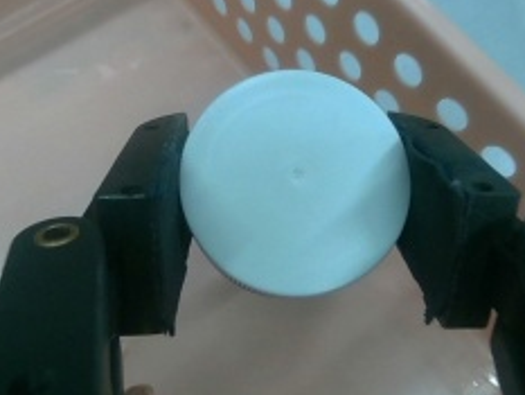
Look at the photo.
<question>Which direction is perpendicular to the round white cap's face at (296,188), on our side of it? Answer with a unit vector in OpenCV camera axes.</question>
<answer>[0.04, -0.15, -0.99]</answer>
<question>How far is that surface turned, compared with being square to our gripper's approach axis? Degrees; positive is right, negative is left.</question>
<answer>2</answer>
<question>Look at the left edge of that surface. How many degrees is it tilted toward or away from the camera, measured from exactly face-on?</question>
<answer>Toward by 6 degrees.</answer>
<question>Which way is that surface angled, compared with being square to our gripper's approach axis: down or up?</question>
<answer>Up.</answer>
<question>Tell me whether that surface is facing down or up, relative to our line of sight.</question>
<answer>Up.</answer>
